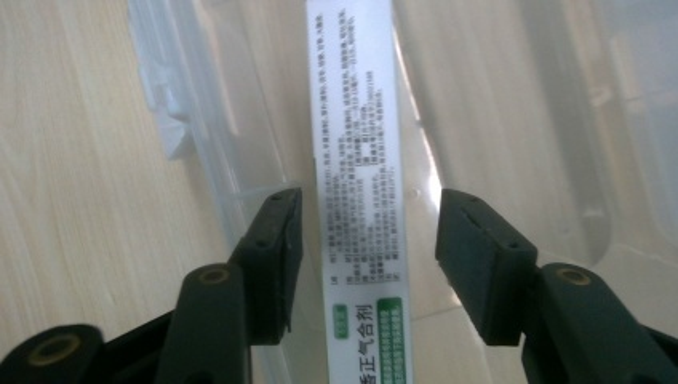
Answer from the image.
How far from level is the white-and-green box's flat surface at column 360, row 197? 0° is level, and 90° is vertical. 1 degree
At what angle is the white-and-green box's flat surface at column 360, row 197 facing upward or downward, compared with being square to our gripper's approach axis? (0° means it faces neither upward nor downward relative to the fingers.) up by 15 degrees
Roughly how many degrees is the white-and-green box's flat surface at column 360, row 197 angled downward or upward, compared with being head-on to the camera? down by 4 degrees
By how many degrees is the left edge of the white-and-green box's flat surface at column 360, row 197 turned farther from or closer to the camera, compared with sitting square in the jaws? farther by 3 degrees
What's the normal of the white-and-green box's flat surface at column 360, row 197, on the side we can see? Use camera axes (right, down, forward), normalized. (-0.04, 0.05, -1.00)
